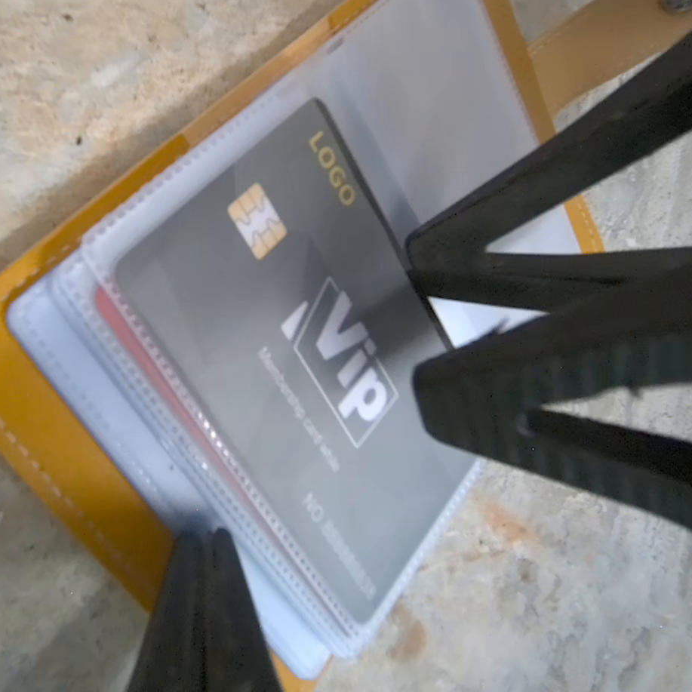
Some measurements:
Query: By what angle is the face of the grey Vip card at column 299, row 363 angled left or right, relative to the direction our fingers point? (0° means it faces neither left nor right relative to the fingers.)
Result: 28° right
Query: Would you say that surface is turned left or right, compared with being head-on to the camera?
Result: Right
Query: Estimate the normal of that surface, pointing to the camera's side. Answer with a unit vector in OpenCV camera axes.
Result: [0.67, 0.08, -0.74]
